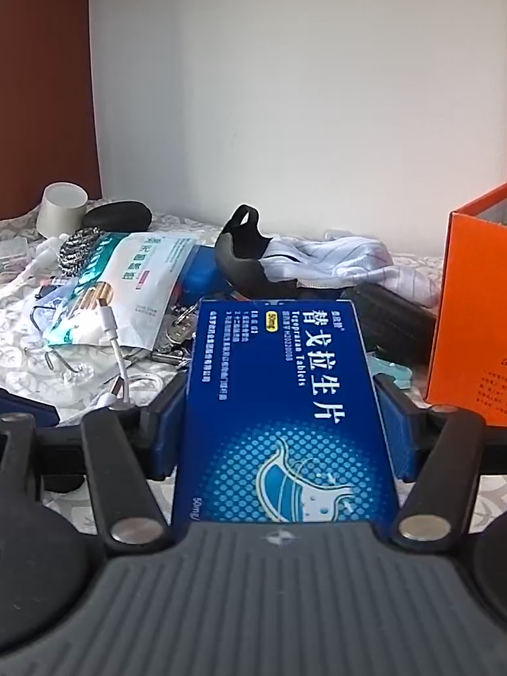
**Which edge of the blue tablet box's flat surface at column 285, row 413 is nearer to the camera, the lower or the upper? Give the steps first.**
Normal (right, down, forward): [-0.02, -0.72, -0.69]
Result: the lower edge

